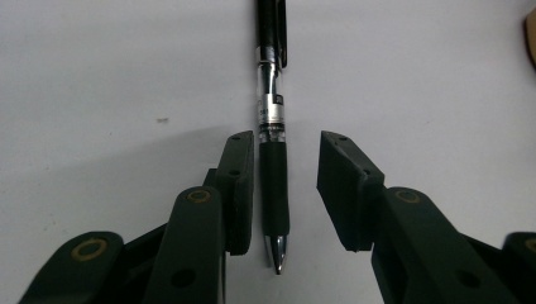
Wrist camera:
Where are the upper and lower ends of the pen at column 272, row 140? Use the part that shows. column 267, row 0 and column 276, row 274
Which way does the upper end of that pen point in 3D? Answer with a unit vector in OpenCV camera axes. x=-0.03, y=-0.99, z=0.14
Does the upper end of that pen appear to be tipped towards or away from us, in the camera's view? Away
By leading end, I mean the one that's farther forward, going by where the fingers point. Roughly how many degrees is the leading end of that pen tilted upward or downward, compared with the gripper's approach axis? 64° up
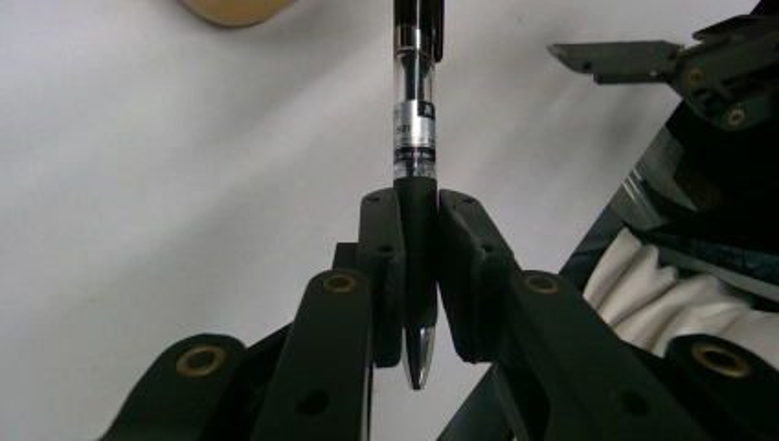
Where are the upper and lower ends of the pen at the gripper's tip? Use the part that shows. column 413, row 0 and column 421, row 388
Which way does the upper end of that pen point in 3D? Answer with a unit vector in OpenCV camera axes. x=-0.02, y=-1.00, z=-0.01
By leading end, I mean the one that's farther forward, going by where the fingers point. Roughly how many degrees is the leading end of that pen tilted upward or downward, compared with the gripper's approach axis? 73° up
